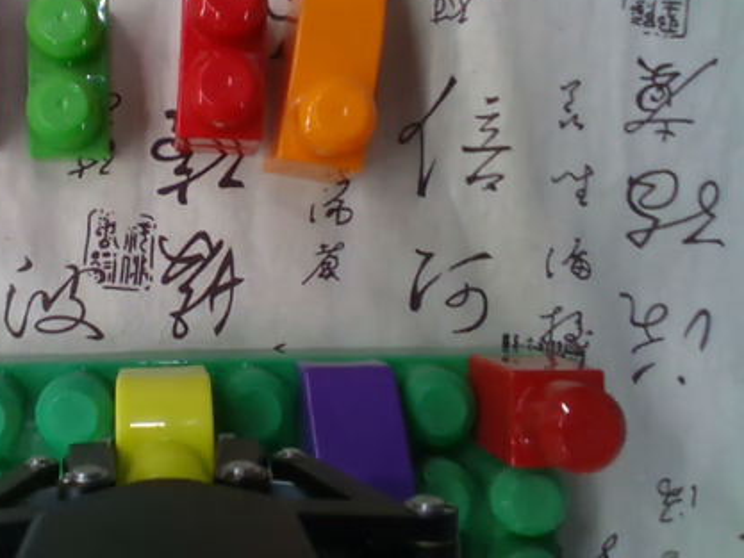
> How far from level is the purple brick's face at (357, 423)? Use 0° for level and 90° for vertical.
16°
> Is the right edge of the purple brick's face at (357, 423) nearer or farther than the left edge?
Farther
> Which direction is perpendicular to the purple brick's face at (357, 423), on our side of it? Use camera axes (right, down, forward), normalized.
[0.26, -0.30, -0.92]
